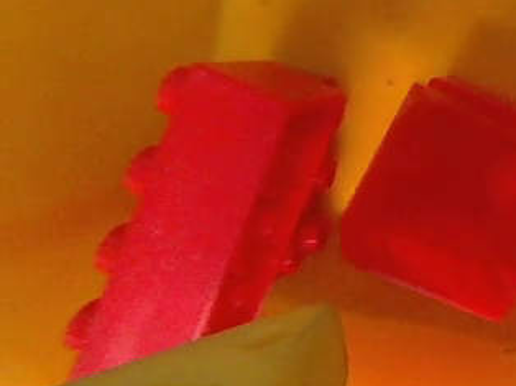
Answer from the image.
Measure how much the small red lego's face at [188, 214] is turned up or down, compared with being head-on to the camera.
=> down by 13 deg
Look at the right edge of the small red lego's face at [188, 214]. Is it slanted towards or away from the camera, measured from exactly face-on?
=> towards the camera
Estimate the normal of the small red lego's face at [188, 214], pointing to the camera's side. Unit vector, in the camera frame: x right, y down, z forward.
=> x=-0.40, y=0.18, z=-0.90
